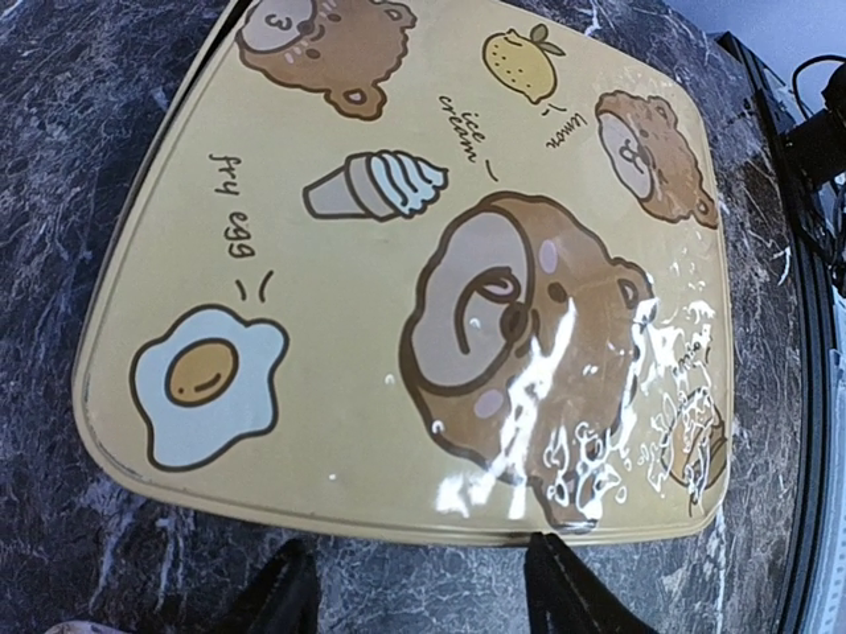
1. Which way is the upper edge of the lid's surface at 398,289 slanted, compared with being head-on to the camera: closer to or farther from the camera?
farther
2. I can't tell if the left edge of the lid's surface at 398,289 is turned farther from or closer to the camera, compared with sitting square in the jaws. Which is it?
closer
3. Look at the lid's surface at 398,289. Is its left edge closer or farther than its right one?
closer
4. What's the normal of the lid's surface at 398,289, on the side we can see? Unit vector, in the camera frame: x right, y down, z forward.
x=0.36, y=-0.26, z=-0.90
